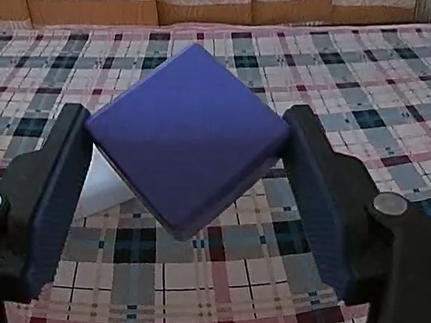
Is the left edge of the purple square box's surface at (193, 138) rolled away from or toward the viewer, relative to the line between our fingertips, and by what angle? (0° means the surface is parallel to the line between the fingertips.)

Away by 3°.

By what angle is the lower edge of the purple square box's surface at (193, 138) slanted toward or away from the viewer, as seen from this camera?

Toward by 21°.

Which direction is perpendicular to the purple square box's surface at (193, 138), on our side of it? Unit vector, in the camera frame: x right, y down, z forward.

x=0.00, y=-0.32, z=-0.95

